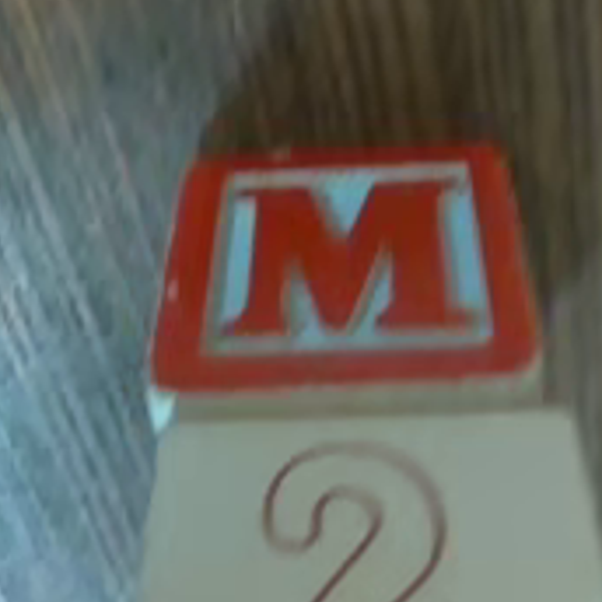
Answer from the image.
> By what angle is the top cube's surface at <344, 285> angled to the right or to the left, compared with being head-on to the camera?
0°
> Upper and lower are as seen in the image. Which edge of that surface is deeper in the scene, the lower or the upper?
upper
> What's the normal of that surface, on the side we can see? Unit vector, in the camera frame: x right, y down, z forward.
(-0.03, -0.68, -0.74)
